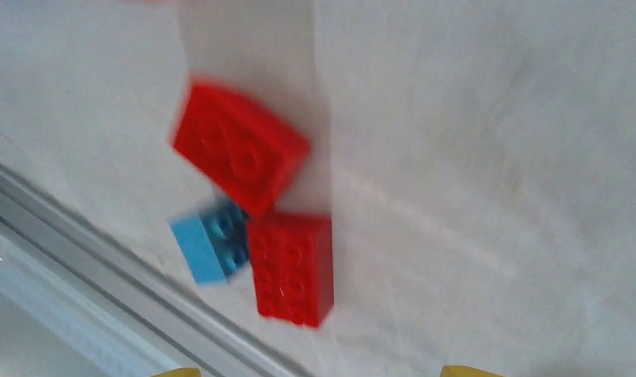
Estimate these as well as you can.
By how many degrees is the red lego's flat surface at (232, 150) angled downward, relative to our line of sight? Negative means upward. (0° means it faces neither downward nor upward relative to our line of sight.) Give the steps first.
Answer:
Normal (right, down, forward): (-0.43, 0.30, -0.85)
Result: 17
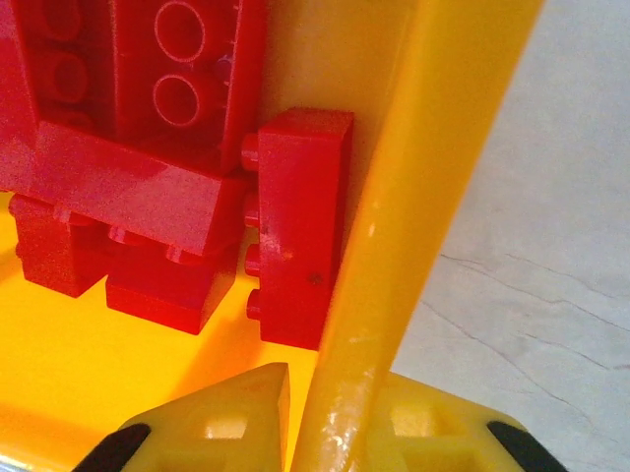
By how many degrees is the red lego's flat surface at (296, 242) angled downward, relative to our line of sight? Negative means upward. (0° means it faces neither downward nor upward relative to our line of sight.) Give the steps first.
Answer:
Normal (right, down, forward): (-0.16, 0.33, -0.93)
Result: 21
